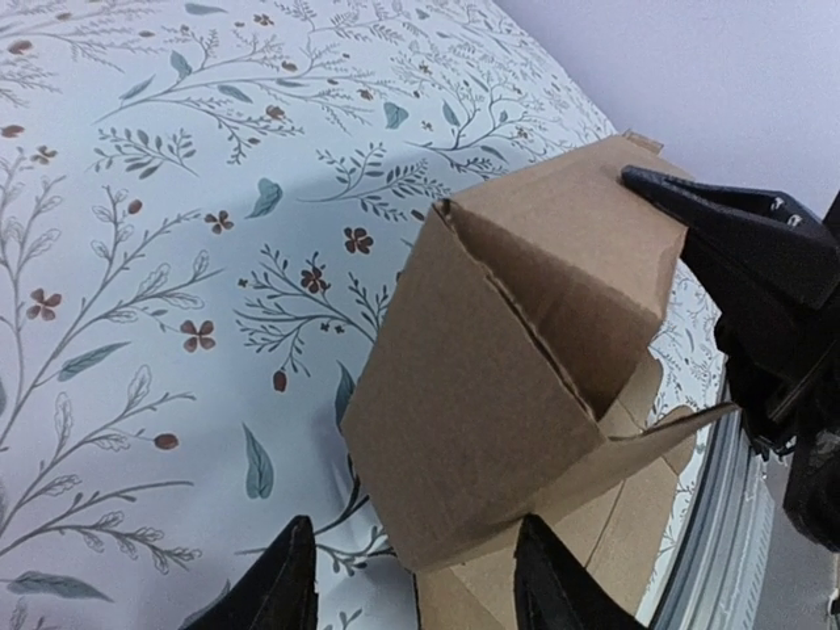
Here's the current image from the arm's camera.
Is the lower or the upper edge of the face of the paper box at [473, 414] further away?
Lower.

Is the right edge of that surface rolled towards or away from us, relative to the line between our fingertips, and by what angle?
51 degrees towards.

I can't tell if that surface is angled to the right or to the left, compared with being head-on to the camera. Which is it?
Left.

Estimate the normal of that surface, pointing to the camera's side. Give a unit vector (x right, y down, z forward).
x=-0.77, y=0.19, z=-0.61

